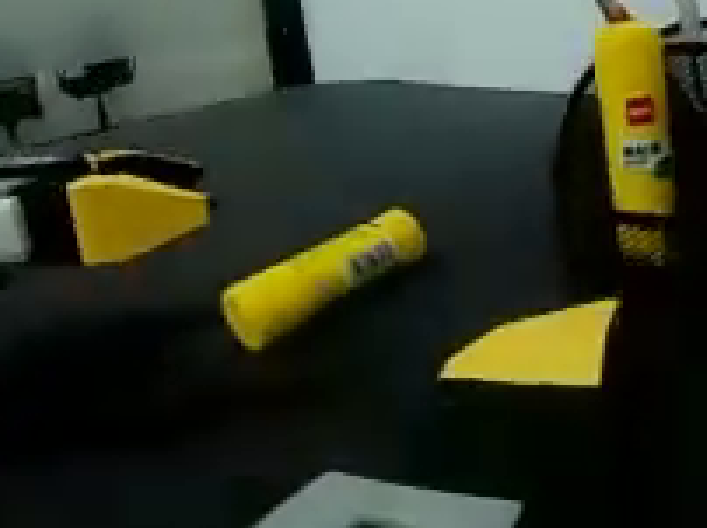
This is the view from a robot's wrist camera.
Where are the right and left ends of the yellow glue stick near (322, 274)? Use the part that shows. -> (419, 224) and (227, 323)
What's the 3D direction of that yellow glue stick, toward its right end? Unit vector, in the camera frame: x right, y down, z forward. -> (0.74, -0.41, 0.54)
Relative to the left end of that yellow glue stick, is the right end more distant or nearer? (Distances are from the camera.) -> More distant
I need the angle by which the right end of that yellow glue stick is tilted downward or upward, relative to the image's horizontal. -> Up by 27°
